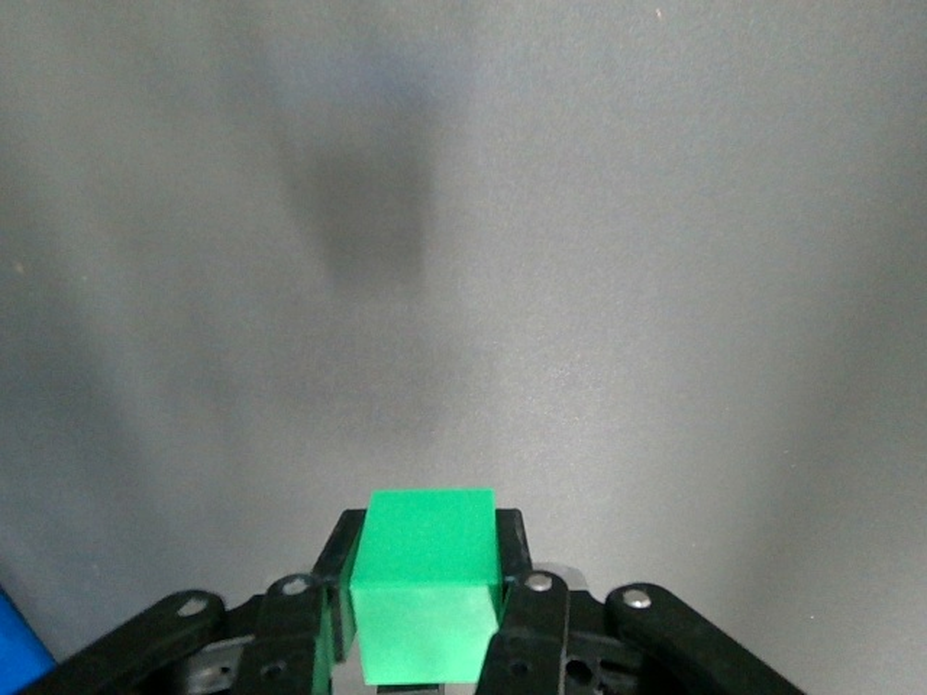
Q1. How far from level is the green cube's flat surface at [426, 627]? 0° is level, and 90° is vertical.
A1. 8°

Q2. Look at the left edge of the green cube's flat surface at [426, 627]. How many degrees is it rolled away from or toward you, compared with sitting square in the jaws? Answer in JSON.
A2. {"direction": "toward", "degrees": 1}

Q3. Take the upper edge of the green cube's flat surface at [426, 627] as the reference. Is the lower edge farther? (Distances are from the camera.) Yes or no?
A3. yes

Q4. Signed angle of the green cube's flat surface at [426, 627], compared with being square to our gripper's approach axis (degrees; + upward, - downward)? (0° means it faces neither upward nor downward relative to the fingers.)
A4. -17

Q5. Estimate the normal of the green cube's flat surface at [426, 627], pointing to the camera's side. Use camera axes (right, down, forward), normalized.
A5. x=0.01, y=0.36, z=-0.93

